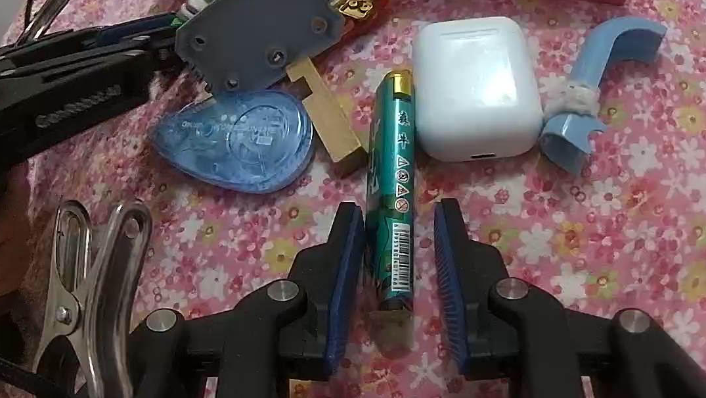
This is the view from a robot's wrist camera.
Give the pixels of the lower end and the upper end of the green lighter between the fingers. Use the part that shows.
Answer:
(x=387, y=311) and (x=395, y=69)
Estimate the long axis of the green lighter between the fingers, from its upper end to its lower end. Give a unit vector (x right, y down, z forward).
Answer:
x=-0.07, y=0.96, z=-0.28
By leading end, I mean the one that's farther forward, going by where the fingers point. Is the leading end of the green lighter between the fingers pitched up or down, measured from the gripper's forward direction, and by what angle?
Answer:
up by 46°
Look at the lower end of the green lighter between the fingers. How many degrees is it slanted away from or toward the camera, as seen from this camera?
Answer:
toward by 19°
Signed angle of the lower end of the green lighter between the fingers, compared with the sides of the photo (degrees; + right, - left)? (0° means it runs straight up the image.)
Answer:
-2
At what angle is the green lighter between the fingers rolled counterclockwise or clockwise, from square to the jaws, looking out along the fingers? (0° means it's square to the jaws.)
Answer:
clockwise by 1°
